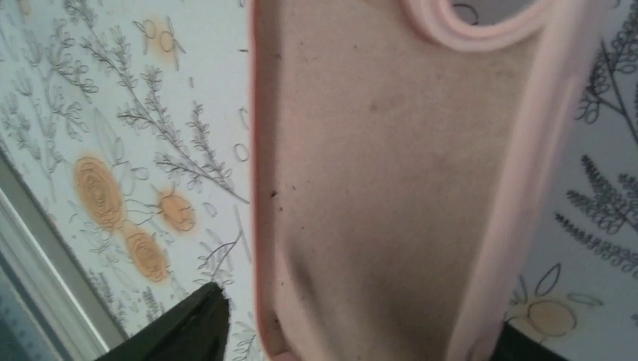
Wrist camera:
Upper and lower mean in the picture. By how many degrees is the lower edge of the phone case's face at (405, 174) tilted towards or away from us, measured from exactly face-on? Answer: 15° away
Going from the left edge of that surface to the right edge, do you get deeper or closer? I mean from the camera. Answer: Closer
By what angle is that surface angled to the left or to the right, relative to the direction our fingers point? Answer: 25° left
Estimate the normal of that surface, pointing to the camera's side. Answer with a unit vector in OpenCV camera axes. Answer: [-0.45, 0.27, -0.85]
